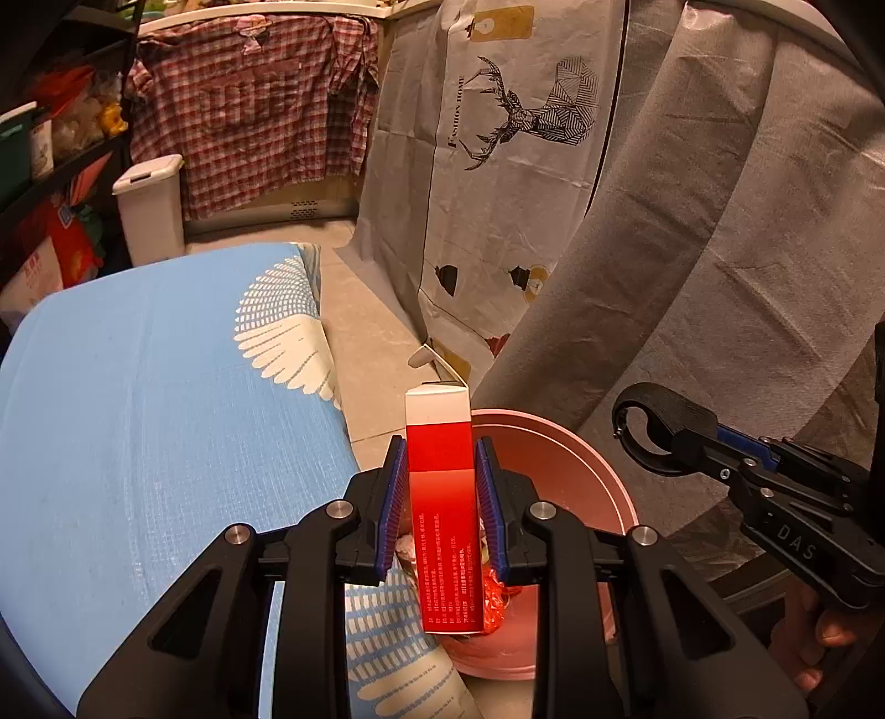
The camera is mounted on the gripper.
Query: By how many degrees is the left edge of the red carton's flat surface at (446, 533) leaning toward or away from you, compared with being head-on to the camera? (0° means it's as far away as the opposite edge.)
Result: 8° away from me
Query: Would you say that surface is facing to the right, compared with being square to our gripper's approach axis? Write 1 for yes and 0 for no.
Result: 0
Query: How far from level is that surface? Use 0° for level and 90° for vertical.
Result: 39°
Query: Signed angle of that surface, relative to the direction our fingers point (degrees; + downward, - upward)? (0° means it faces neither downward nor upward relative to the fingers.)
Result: -27
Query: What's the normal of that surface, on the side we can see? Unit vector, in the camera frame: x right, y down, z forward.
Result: x=-0.14, y=-0.21, z=-0.97
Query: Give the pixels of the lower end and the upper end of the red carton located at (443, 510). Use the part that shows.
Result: (455, 634) and (432, 383)
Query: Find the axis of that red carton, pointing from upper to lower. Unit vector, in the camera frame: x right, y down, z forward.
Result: x=0.09, y=0.97, z=-0.23
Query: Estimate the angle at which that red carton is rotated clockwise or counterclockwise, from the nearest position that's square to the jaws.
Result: 6° counterclockwise
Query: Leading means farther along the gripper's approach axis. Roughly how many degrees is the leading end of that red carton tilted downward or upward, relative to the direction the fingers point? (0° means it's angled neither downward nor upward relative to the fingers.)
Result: 61° upward
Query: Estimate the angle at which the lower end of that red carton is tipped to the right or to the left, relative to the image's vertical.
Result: 5° to the right
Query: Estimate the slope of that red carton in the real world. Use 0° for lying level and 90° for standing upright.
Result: 30°
